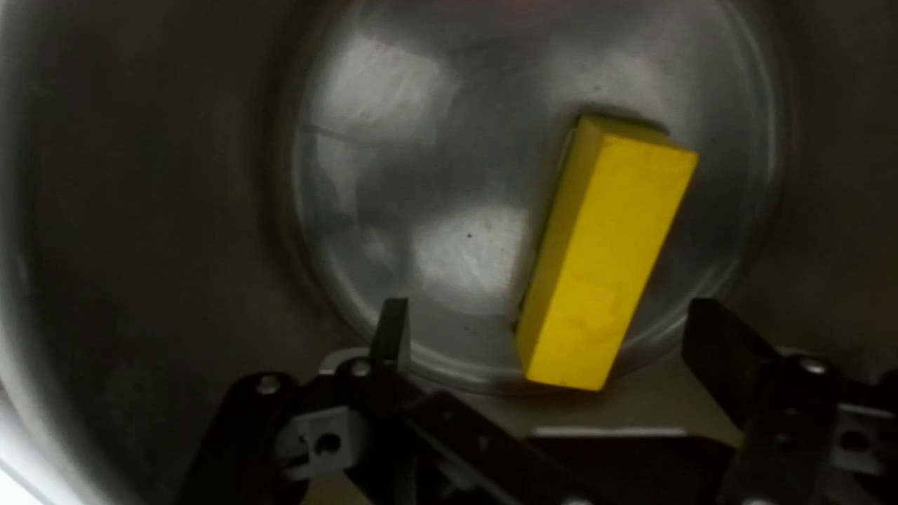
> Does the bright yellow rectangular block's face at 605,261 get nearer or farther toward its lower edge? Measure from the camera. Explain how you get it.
Normal (right, down, forward): x=-0.04, y=0.44, z=-0.90
Result: Farther
